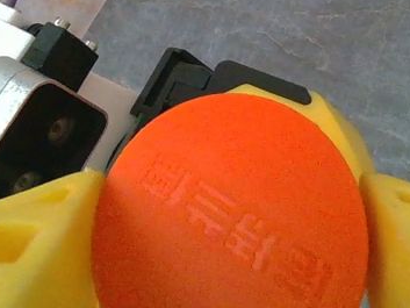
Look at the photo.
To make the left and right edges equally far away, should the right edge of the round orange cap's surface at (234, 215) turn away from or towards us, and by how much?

Turn it 5 deg away from us.

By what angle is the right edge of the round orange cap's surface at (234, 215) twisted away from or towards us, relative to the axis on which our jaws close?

5 deg towards us.

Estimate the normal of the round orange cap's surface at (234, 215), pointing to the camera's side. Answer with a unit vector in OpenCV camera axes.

x=-0.14, y=-0.17, z=-0.98

